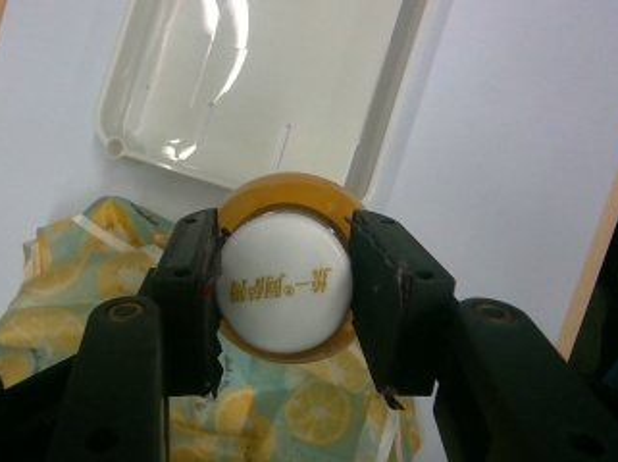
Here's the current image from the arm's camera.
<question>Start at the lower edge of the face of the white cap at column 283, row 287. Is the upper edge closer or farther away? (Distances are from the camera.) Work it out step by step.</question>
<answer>Normal (right, down, forward): x=0.07, y=0.07, z=-1.00
Result: Closer</answer>
